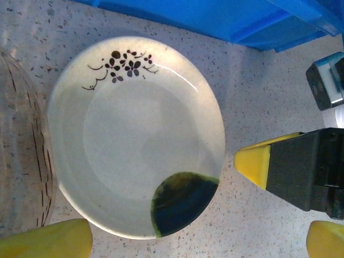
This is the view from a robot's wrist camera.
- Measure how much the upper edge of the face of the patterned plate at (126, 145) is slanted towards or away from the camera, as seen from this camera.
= 6 deg away from the camera
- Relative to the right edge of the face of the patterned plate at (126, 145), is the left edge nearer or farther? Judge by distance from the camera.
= Nearer
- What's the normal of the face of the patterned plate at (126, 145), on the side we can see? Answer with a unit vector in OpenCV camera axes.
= [0.58, -0.14, -0.80]
